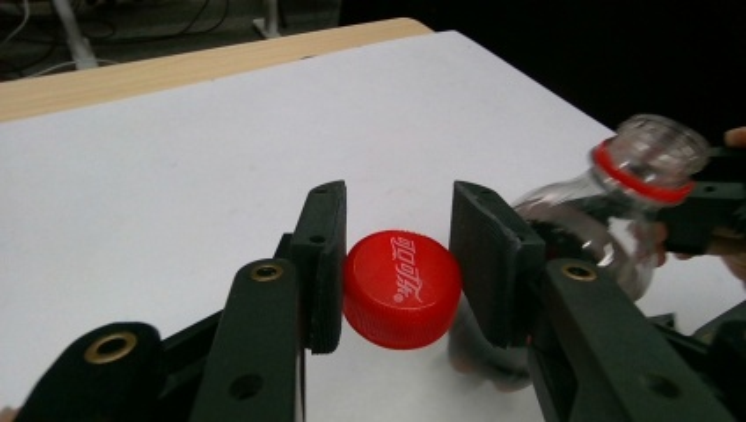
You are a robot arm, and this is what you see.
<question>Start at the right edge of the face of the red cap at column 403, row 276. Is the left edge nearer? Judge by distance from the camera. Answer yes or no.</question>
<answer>yes</answer>
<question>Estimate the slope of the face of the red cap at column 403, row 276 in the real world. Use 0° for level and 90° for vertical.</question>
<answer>7 degrees</answer>
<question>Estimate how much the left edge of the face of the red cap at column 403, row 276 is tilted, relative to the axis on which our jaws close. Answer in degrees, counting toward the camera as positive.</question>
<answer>6</answer>
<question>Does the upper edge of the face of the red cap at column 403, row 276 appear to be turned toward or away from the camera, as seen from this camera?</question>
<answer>away from the camera</answer>
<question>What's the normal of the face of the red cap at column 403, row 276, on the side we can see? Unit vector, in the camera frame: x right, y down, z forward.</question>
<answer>[0.11, -0.72, -0.69]</answer>
